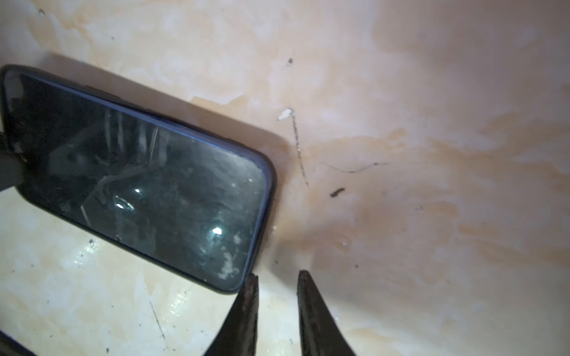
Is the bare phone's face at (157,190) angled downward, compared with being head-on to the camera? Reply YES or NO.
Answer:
YES
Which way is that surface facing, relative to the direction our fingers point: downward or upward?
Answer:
Upward.
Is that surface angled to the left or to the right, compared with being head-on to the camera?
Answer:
To the left.
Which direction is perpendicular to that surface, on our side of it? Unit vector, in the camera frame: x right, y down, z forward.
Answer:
(-0.16, 0.26, -0.95)
